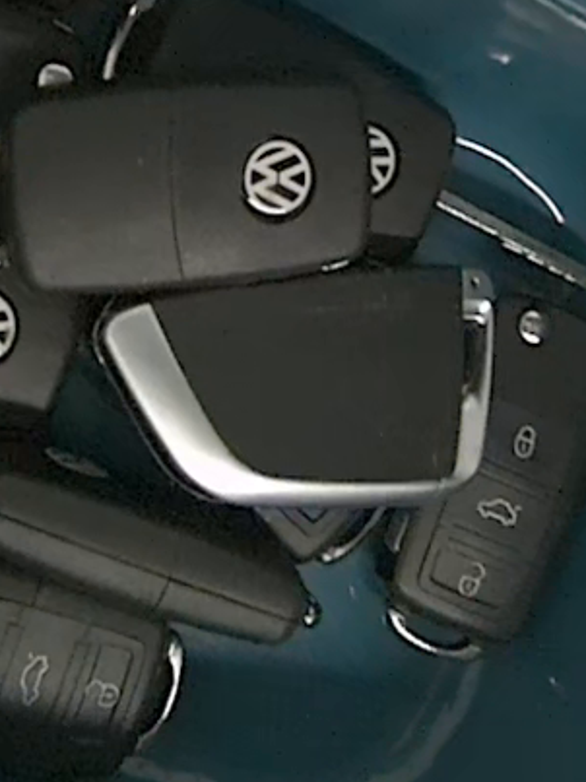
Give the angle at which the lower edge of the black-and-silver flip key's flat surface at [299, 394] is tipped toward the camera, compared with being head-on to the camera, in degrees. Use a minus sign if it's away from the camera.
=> -9
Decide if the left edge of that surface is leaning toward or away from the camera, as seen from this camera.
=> Toward.
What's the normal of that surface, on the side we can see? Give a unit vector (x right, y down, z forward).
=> [0.47, 0.13, -0.87]
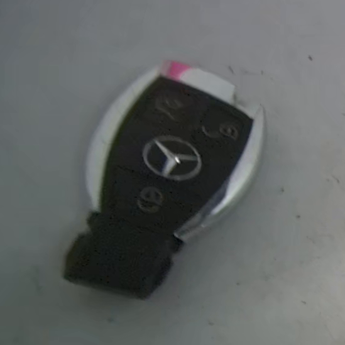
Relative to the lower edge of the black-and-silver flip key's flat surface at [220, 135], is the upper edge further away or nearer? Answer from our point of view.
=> Further away.
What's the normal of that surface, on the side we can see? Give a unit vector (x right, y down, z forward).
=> [-0.04, -0.34, -0.94]
